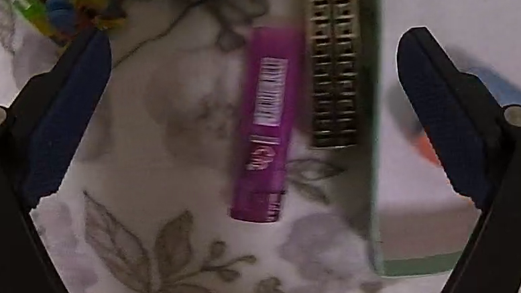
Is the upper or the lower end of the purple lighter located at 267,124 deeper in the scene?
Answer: The lower end.
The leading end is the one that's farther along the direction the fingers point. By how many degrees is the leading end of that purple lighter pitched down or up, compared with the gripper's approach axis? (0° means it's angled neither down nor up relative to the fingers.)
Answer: 56 deg up.
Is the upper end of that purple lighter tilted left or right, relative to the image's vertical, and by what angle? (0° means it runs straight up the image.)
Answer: 8 deg right.
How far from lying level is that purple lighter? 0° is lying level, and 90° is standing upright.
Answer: 0 deg.
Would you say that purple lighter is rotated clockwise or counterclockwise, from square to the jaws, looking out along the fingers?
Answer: Clockwise.
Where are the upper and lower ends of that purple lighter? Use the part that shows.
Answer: 280,25 and 253,222
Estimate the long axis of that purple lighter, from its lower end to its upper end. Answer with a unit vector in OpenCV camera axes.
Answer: (0.13, -0.97, -0.20)
